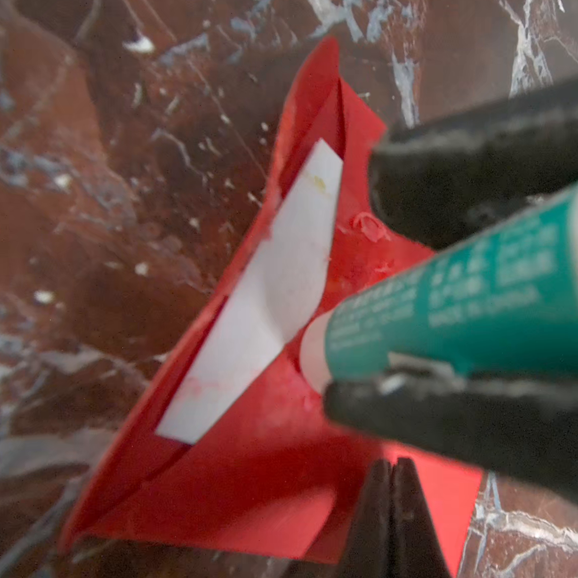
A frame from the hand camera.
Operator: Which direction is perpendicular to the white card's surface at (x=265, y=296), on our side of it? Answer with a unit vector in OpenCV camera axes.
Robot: x=0.28, y=-0.03, z=-0.96
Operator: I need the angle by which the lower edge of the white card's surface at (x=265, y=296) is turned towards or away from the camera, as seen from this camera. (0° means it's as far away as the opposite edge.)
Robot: towards by 1 deg
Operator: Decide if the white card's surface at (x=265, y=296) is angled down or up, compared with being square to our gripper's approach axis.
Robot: up
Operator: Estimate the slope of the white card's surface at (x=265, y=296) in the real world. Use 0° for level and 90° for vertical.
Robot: 4 deg
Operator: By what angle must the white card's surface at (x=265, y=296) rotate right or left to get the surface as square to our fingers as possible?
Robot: turn it left by 37 deg
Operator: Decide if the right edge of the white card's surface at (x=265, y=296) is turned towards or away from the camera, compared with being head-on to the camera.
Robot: away
